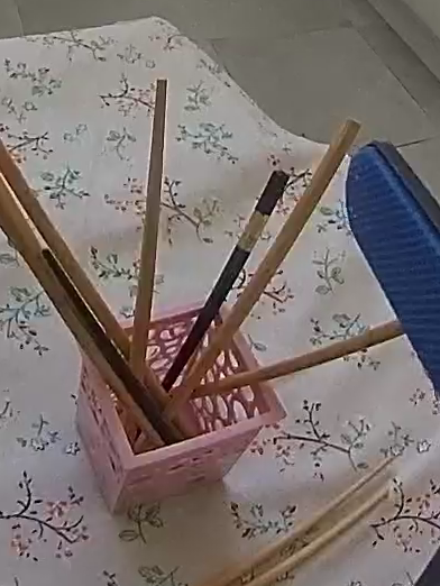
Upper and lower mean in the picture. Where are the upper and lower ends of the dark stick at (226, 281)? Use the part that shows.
(282, 171) and (165, 387)
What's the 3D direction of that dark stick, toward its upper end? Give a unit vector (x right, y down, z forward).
(0.44, -0.85, -0.29)
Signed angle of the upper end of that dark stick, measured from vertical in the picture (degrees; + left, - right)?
-28
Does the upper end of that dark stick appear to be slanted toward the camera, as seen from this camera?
yes
